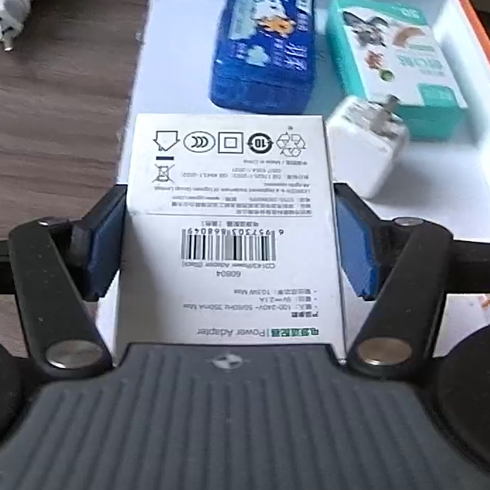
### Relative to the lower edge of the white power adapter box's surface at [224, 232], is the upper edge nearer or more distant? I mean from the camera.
More distant.

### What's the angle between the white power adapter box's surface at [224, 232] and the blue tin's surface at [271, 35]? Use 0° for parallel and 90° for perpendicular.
10 degrees.

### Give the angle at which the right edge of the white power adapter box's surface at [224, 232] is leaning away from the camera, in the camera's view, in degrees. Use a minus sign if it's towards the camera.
1

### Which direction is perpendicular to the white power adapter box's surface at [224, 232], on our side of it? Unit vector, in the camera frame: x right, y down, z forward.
[0.05, -0.36, -0.93]

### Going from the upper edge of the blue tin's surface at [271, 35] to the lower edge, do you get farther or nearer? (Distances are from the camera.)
Nearer.

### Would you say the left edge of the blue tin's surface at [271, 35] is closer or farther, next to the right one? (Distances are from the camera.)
Closer.

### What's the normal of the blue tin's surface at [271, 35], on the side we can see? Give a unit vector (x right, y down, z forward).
[0.17, -0.45, -0.87]

